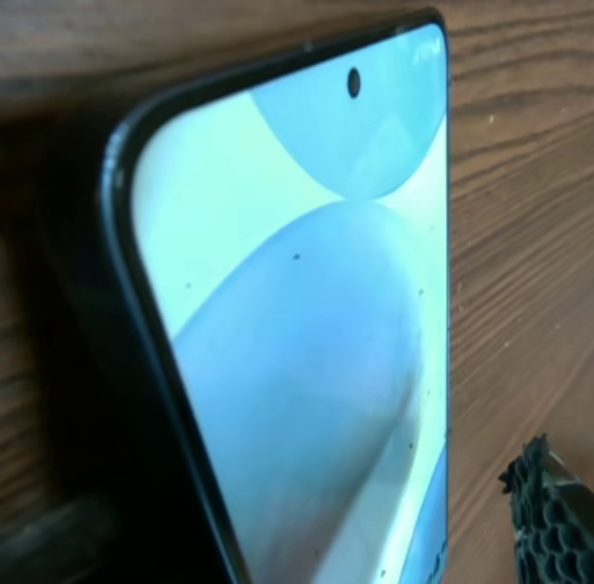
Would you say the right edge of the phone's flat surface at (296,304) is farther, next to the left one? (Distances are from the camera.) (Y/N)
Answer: Y
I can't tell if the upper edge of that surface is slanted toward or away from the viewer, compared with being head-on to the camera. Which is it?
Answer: toward
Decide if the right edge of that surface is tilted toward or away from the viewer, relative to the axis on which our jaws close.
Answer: away
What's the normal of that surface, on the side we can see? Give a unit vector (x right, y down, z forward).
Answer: (0.76, 0.23, -0.61)
